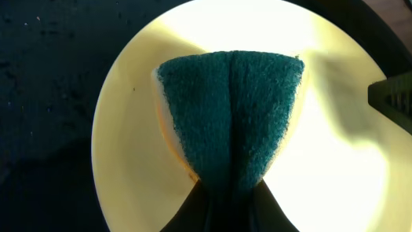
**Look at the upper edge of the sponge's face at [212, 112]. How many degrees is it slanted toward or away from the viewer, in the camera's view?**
7° away

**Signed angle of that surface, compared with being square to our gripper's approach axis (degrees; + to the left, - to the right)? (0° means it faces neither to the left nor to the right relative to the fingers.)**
0

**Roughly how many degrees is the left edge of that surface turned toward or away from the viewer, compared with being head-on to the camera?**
4° away

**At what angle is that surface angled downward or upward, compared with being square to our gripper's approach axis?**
38° up

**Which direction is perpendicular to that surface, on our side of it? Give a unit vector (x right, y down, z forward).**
(-0.09, -0.11, -0.99)

